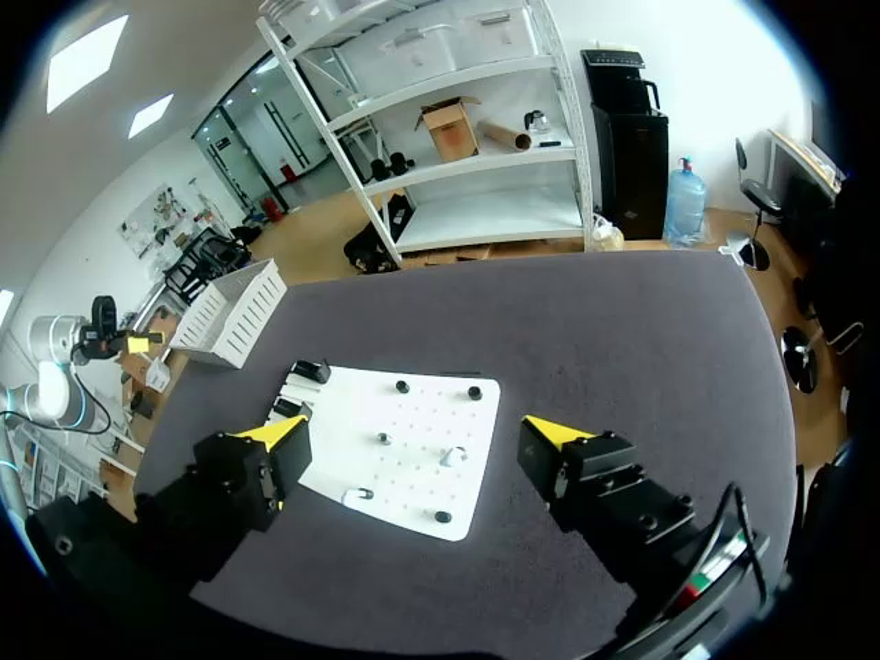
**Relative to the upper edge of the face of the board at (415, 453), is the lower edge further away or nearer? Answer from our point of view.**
Nearer

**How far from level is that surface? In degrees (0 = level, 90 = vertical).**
0 degrees

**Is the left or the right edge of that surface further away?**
Left

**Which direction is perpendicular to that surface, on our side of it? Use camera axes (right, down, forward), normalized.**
[-0.31, -0.60, -0.74]

